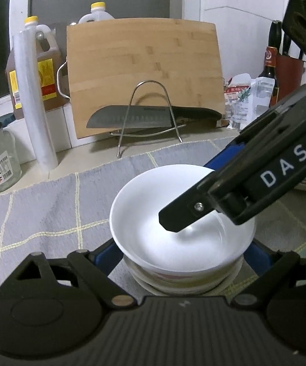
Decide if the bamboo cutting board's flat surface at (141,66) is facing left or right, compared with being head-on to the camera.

Right

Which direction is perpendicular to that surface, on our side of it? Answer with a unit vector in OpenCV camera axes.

(0.30, 0.26, -0.92)

